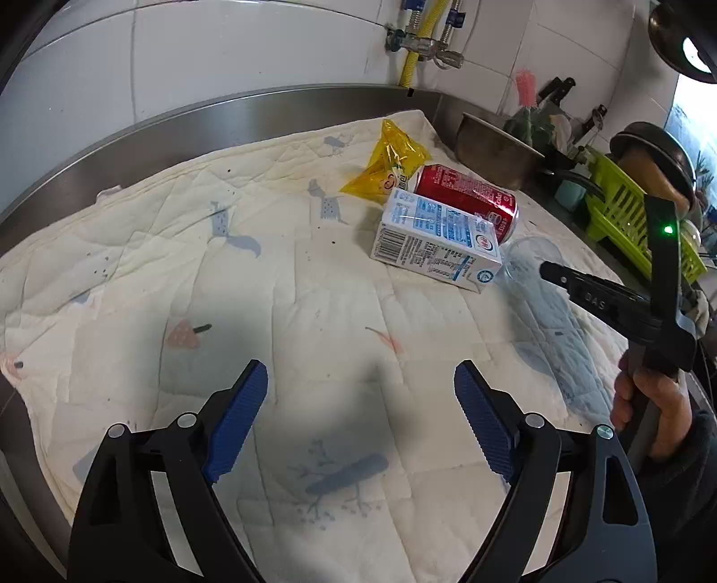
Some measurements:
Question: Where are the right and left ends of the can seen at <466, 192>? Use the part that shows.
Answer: <520, 215> and <411, 173>

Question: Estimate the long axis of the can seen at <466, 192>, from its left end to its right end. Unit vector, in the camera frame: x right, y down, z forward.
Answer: [0.94, 0.32, -0.09]

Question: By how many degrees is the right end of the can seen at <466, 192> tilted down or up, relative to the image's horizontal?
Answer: 21° down

